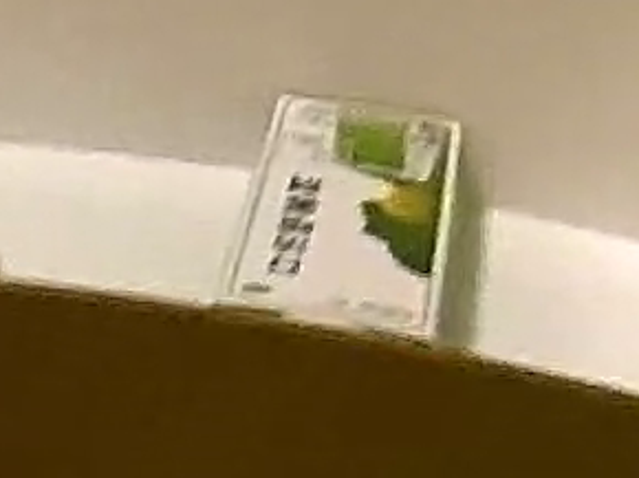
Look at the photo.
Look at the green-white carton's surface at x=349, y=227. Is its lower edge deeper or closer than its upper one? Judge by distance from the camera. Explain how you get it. Normal (right, down, forward): (0.04, -0.83, -0.55)
Result: Closer
